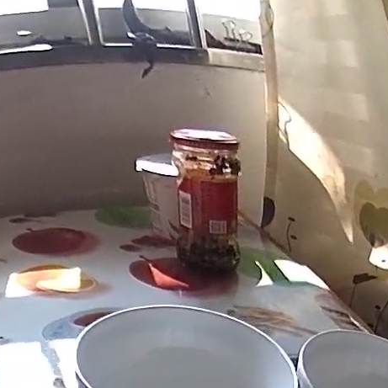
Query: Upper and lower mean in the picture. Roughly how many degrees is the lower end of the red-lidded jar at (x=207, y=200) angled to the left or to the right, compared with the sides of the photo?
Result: Right by 3 degrees
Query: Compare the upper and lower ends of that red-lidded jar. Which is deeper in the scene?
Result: Lower
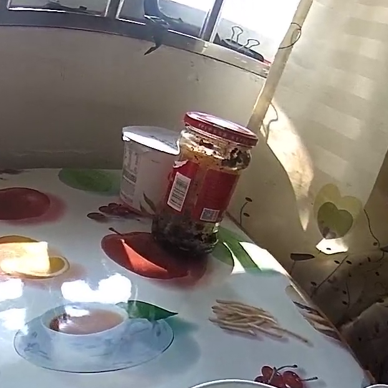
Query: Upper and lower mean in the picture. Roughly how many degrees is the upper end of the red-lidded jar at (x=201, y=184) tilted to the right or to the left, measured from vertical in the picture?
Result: Right by 21 degrees
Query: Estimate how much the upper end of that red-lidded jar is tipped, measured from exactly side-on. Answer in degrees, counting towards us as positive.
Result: 18
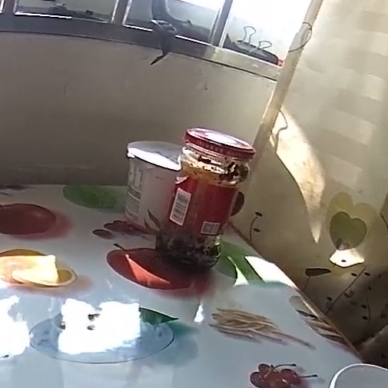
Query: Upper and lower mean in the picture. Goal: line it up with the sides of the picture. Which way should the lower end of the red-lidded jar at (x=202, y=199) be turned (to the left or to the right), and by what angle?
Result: Turn it right by 15 degrees
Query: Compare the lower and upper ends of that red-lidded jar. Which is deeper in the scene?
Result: Lower
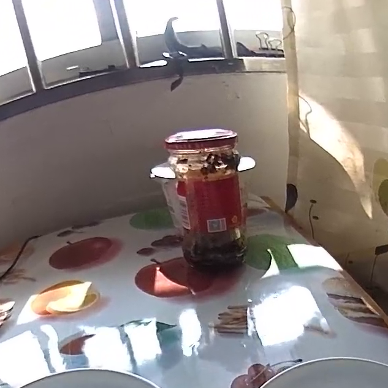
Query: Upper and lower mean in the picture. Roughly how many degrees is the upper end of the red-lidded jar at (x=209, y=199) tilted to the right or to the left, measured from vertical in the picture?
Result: Left by 6 degrees
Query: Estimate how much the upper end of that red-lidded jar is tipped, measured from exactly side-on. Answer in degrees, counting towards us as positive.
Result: 18
